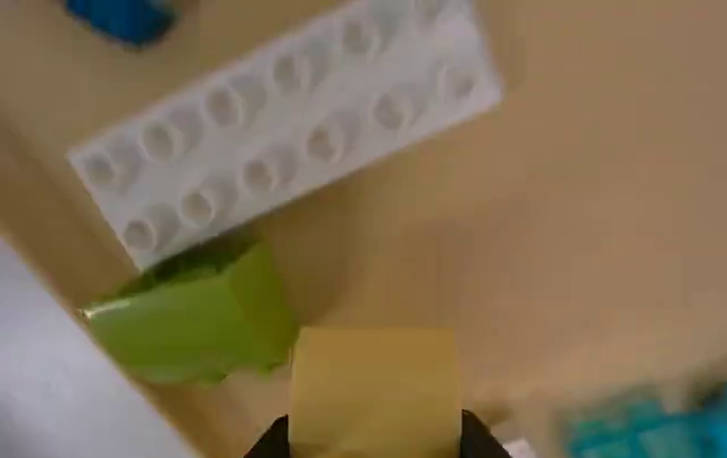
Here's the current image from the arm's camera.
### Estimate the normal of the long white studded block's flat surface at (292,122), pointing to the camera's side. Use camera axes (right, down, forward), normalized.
x=-0.05, y=0.24, z=-0.97

